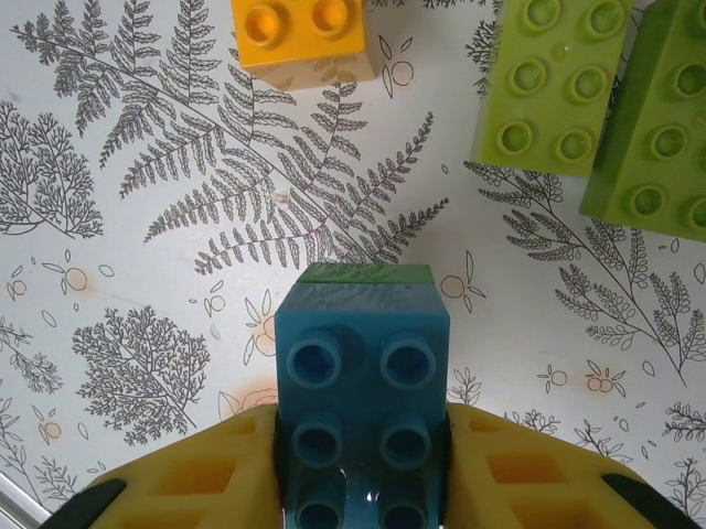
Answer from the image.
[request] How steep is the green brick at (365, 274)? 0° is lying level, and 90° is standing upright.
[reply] 3°
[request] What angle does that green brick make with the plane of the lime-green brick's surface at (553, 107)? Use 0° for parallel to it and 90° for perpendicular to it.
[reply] 3°
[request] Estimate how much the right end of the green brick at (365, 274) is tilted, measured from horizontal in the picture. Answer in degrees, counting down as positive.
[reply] 1
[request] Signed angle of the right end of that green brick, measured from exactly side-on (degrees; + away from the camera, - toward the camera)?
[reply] -2
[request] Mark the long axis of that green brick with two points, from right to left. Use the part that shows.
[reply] (433, 275) and (298, 272)
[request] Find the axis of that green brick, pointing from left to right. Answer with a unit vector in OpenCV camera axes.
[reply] [1.00, 0.02, -0.06]
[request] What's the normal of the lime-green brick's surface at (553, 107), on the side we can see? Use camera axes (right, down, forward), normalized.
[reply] [-0.12, 0.23, -0.97]
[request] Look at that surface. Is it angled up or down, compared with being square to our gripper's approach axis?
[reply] up
